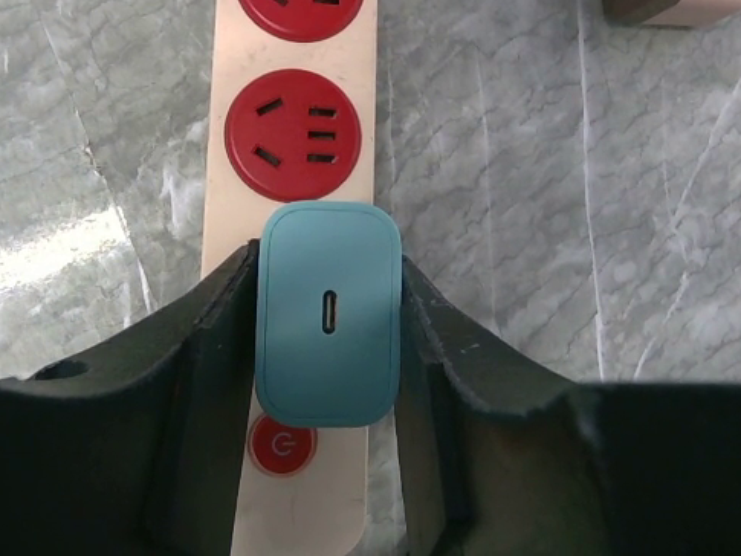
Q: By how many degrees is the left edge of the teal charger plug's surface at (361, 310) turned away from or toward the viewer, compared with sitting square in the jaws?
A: away from the viewer by 2 degrees
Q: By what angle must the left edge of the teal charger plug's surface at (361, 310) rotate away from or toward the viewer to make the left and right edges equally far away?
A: turn it toward the viewer by 1 degree
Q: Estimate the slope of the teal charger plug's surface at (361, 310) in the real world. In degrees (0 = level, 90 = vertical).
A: 16 degrees
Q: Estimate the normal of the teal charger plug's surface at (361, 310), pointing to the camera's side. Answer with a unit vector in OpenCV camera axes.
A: (-0.01, -0.03, -1.00)
